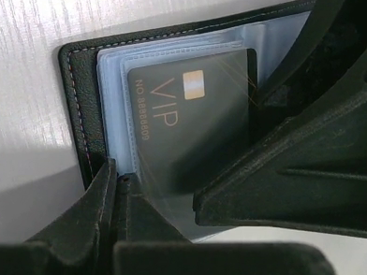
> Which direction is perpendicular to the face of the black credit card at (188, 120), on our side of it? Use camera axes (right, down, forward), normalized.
x=0.49, y=0.27, z=-0.83
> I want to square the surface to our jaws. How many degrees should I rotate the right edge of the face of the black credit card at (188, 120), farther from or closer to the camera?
Turn it 23° closer to the camera.
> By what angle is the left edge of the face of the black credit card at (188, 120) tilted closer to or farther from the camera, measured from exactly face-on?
31° closer.
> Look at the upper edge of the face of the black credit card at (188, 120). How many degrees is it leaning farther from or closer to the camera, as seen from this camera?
16° closer.
